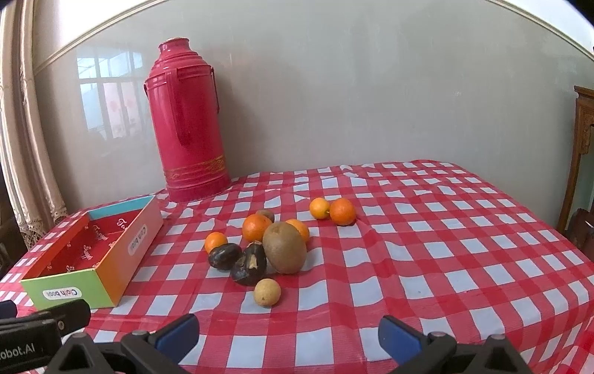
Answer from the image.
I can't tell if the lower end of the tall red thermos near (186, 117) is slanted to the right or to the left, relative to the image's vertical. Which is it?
right
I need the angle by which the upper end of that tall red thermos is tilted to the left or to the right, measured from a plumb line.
1 deg right
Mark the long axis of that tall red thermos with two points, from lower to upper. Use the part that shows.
(204, 198) and (175, 38)
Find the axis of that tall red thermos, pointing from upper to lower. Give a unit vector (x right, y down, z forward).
x=0.09, y=0.94, z=0.34
